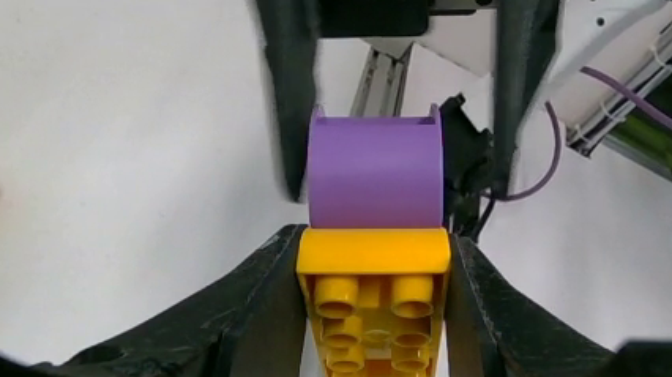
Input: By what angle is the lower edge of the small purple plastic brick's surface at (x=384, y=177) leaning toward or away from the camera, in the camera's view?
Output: Toward the camera by 15°
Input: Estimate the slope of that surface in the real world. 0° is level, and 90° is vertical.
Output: 39°
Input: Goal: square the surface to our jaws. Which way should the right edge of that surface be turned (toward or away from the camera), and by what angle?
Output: Turn it away from the camera by 1°
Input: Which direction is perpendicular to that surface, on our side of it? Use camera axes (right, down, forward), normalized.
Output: x=-0.12, y=-0.24, z=-0.96
